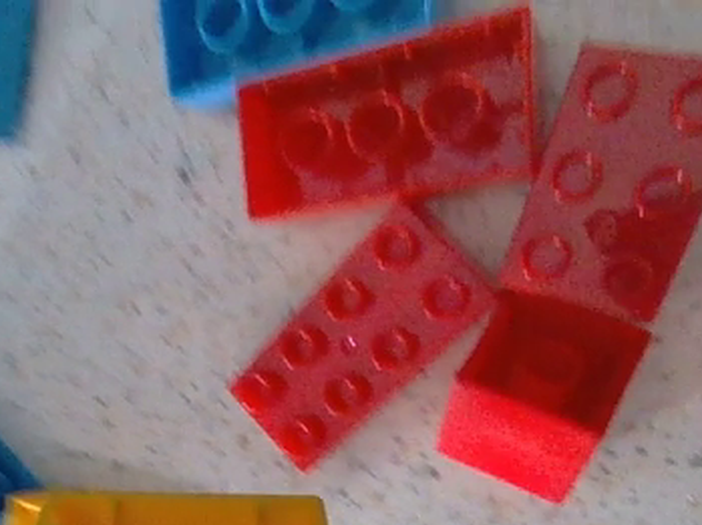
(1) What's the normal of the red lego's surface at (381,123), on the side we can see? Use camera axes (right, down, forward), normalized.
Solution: [-0.31, -0.01, -0.95]
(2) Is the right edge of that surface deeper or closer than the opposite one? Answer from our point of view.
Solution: Closer
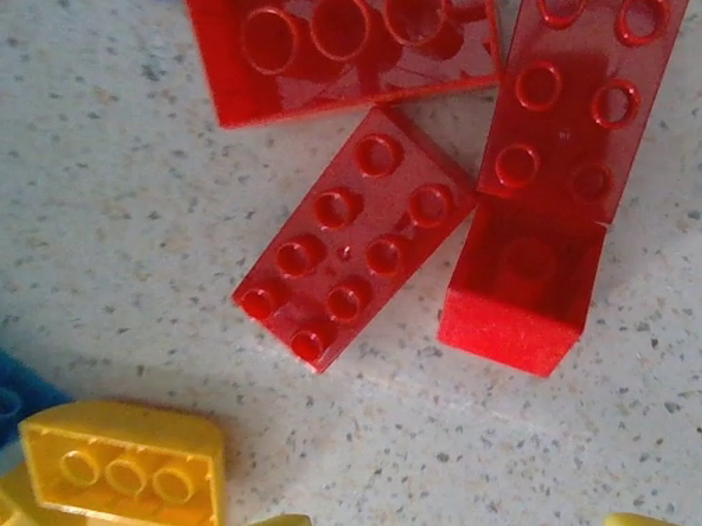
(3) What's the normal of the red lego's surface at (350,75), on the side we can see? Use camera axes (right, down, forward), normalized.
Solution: [-0.30, 0.25, -0.92]
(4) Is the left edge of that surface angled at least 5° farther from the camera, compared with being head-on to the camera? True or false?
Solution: True
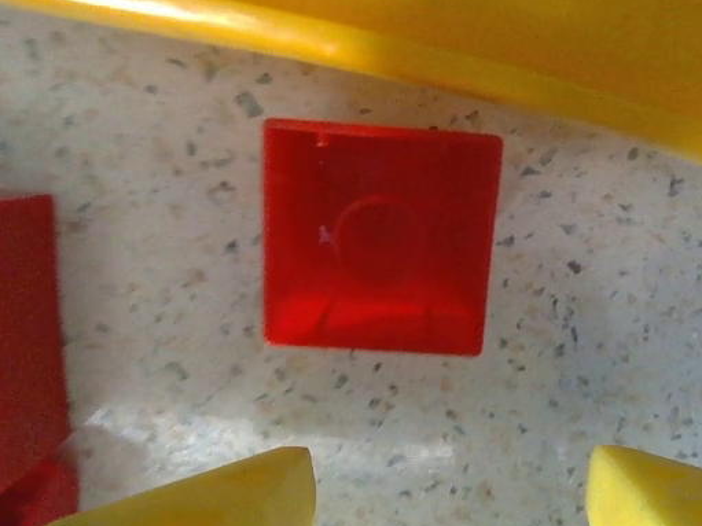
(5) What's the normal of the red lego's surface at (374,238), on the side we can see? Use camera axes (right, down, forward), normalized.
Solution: [-0.10, 0.22, -0.97]
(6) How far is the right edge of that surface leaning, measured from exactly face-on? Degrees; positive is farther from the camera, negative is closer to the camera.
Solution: -4
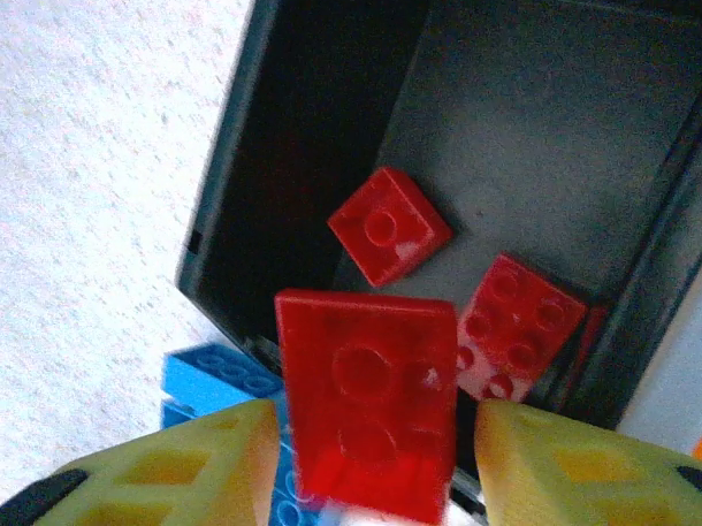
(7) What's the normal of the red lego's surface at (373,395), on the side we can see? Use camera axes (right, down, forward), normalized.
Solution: [-0.27, 0.27, -0.92]
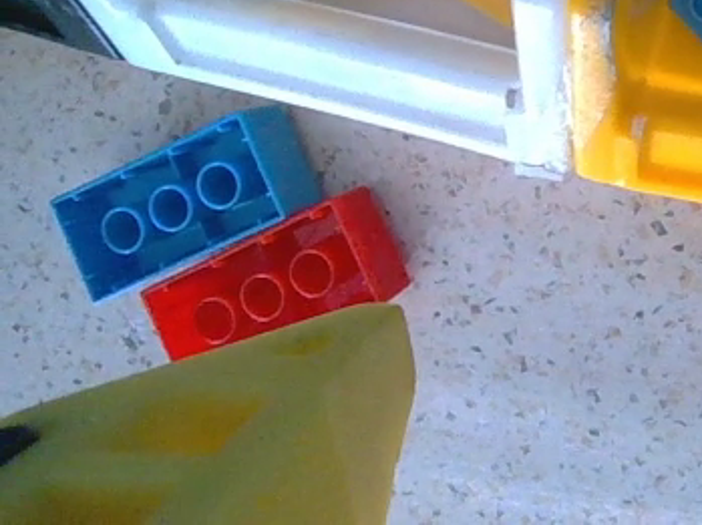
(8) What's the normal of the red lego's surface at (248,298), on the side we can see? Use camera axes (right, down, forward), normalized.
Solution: [-0.43, 0.22, -0.88]
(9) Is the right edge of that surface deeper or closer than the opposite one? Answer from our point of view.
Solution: Closer
